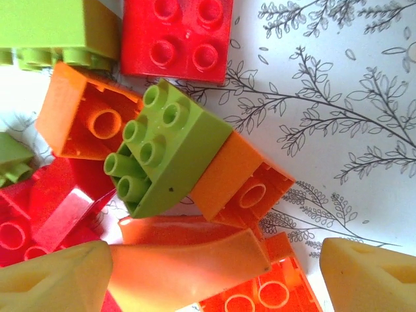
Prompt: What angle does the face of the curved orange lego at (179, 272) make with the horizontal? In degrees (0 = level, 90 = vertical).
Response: 8 degrees

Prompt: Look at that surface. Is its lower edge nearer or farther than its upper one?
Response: Farther

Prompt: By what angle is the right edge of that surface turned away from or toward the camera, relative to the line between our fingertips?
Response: 1 degree away from the camera

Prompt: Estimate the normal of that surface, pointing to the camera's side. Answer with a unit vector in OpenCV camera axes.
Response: [0.00, 0.29, -0.96]

